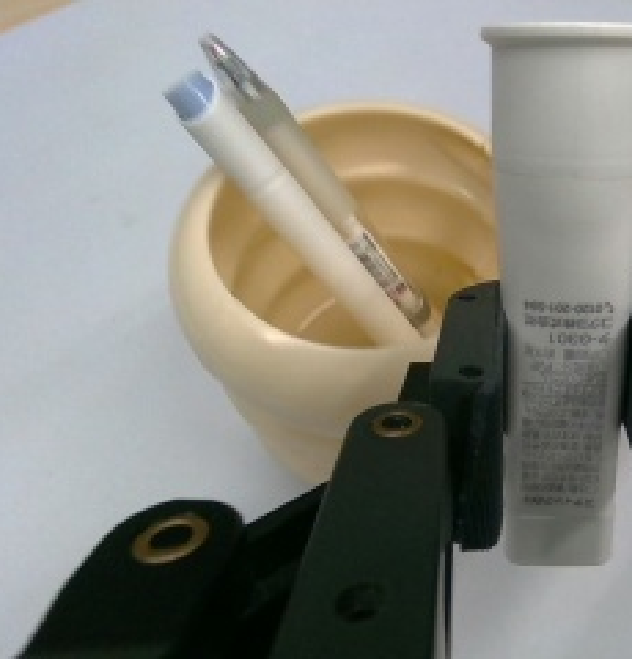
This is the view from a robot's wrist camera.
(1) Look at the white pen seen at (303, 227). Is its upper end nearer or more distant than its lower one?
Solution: nearer
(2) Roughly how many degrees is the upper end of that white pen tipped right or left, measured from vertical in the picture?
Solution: left by 40 degrees
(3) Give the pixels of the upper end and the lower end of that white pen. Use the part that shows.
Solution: (181, 81) and (406, 349)
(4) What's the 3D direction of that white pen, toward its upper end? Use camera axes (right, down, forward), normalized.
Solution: [-0.61, -0.69, -0.38]
